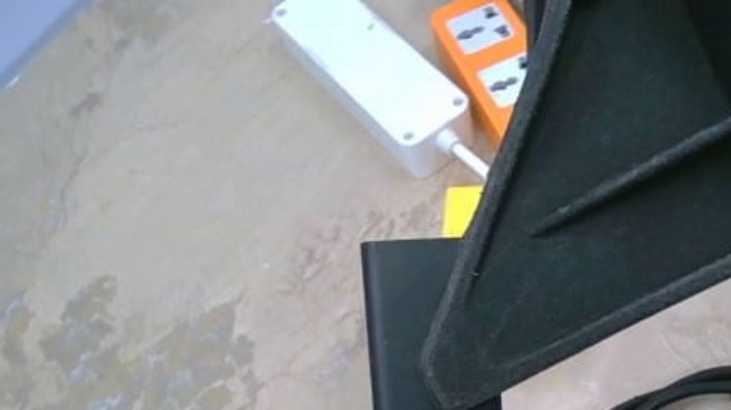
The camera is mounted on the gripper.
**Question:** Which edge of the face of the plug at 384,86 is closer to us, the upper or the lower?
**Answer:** Lower

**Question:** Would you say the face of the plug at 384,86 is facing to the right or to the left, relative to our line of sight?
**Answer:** Left

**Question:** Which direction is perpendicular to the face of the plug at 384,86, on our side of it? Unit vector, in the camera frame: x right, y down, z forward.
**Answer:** x=-0.31, y=-0.59, z=-0.75

